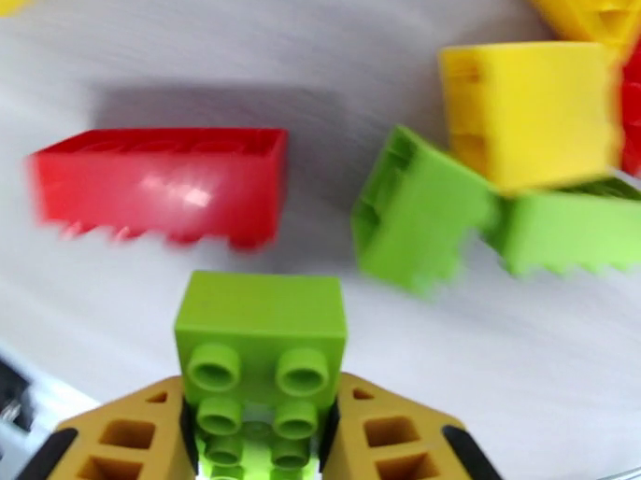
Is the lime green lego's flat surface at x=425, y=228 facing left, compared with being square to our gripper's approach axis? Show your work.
Normal (right, down, forward): (-0.02, 0.42, -0.90)
Fingers: (-0.12, -0.54, 0.83)
Result: yes
